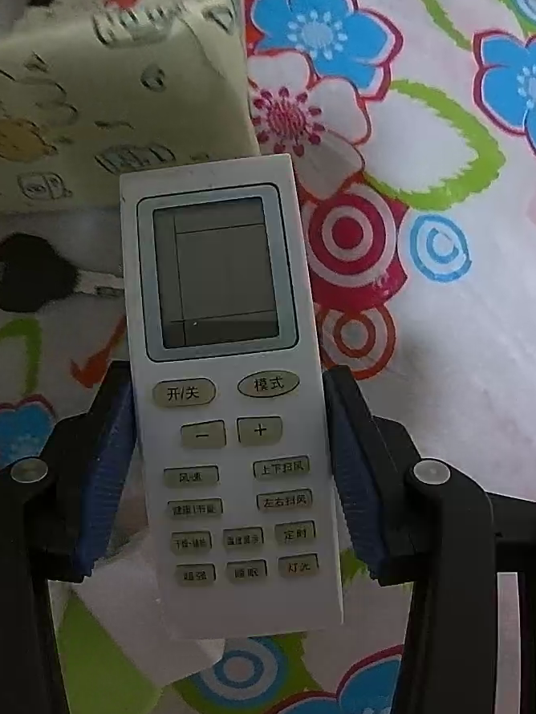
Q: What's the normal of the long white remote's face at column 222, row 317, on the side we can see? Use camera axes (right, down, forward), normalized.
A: (0.01, -0.03, -1.00)
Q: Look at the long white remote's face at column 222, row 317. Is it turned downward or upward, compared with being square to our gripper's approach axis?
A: Up.
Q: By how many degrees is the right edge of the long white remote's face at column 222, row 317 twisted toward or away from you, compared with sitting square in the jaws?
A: 4° toward.
